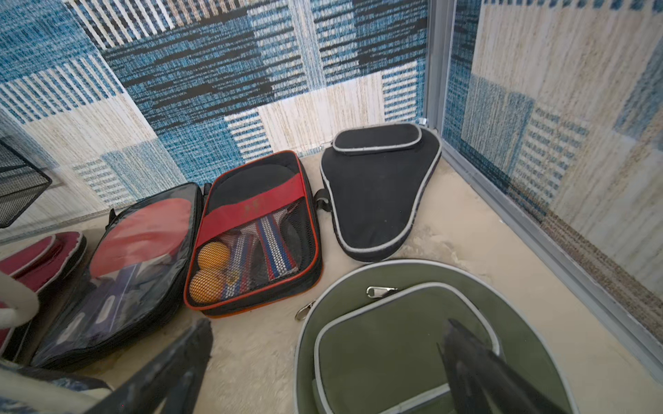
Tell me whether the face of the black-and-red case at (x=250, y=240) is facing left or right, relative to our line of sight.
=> Left
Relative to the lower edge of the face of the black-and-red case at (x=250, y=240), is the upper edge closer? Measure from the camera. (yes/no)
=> No
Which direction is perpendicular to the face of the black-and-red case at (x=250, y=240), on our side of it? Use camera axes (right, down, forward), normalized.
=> x=-0.20, y=-0.71, z=-0.67
